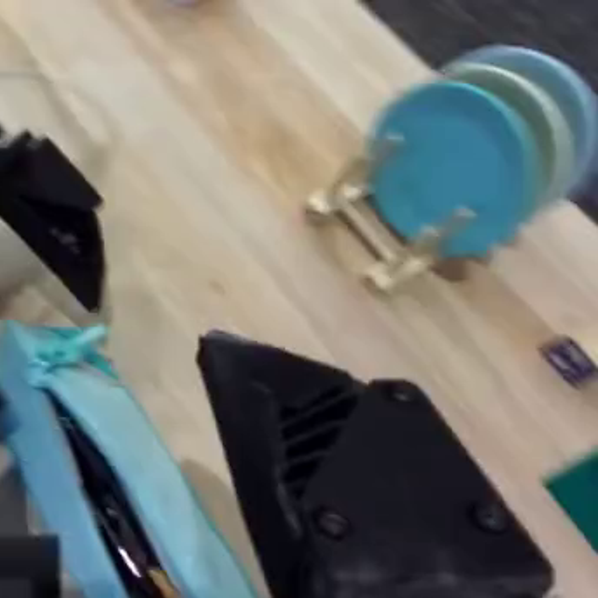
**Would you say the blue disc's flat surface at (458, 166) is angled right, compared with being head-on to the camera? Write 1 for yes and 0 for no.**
0

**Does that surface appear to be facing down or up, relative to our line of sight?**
Down.

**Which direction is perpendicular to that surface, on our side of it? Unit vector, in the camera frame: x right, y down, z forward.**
[-0.73, 0.36, -0.58]

